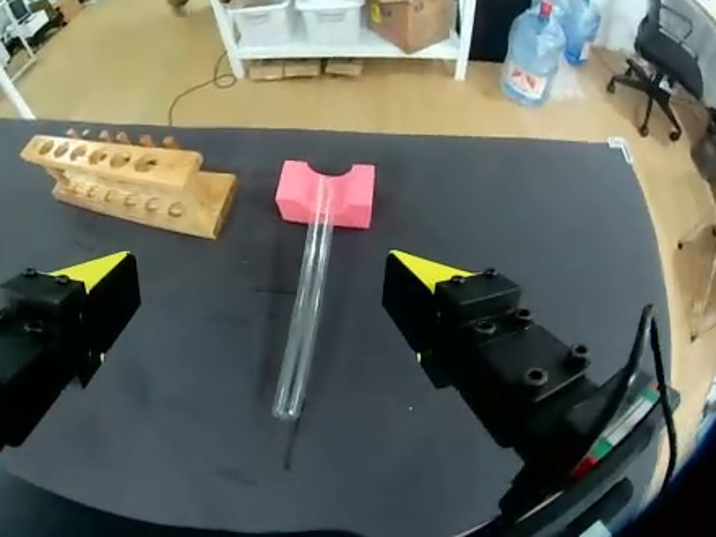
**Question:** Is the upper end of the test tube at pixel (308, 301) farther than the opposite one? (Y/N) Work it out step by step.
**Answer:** Ends: upper (327, 179); lower (284, 419)
Axis, lower to upper (right, down, forward): (0.08, -0.96, 0.27)
Result: Y

